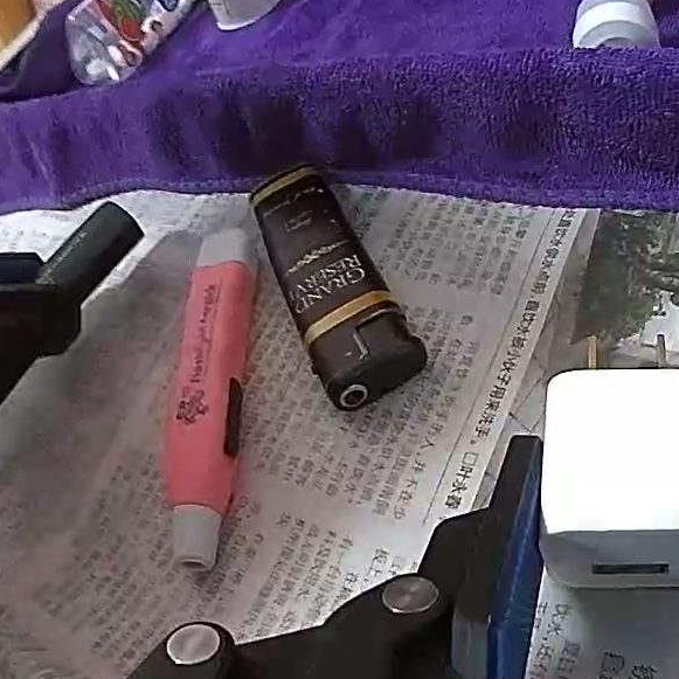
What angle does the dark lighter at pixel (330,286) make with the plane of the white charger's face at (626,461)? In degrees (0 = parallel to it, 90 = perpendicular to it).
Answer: 3°.
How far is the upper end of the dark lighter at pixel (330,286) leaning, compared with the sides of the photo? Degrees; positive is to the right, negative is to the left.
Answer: -28
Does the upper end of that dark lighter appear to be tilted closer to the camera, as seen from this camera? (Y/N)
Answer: N
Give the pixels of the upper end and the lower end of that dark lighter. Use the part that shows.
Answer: (276,177) and (389,394)
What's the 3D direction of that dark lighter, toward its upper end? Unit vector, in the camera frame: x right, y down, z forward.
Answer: x=-0.35, y=-0.66, z=0.67
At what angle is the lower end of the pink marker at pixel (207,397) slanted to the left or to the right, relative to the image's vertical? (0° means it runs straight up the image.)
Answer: 7° left.
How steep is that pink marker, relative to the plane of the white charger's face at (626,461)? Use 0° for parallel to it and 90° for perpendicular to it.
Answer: 4°.
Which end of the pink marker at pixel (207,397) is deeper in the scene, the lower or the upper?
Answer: Upper.
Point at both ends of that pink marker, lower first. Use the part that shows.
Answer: (194,570) and (235,225)
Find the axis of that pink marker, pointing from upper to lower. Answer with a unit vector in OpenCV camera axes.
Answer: x=-0.04, y=0.82, z=-0.57
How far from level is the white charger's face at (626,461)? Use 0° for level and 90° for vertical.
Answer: 1°.
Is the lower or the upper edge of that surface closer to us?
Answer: Lower.
